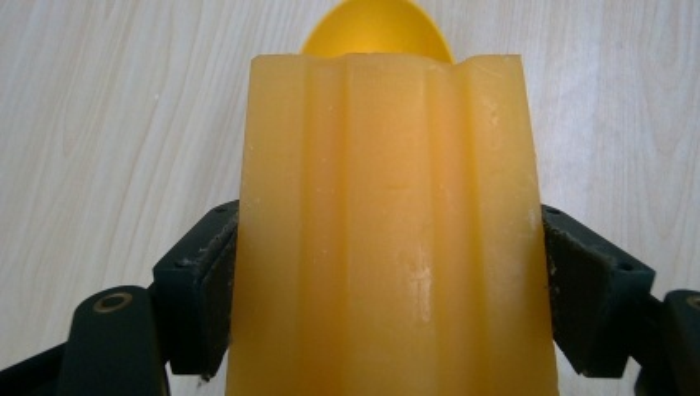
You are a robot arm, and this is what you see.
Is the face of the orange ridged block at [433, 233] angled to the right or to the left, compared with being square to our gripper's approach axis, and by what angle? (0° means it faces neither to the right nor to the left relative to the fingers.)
Right by 3°.

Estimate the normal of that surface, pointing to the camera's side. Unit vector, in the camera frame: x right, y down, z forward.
x=0.04, y=-0.16, z=-0.99

